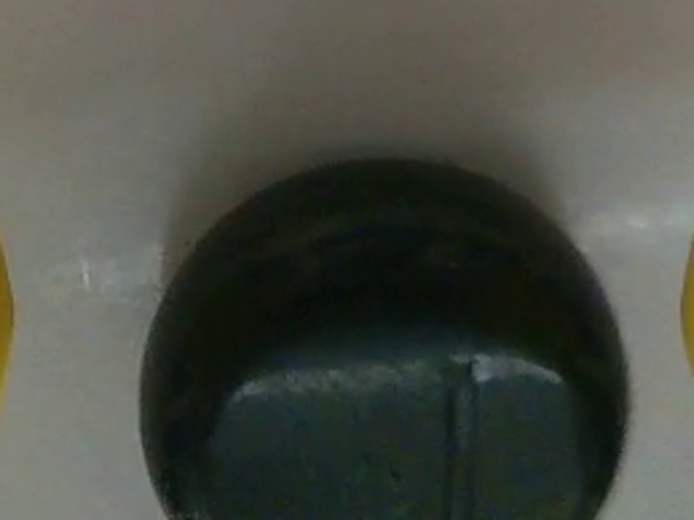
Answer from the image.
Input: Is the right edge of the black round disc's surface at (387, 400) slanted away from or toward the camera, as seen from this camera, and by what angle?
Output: away by 4°
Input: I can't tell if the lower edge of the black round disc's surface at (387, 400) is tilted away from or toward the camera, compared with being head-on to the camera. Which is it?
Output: away
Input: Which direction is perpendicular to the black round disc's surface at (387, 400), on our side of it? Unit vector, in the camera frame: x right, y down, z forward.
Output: (0.03, 0.53, -0.85)
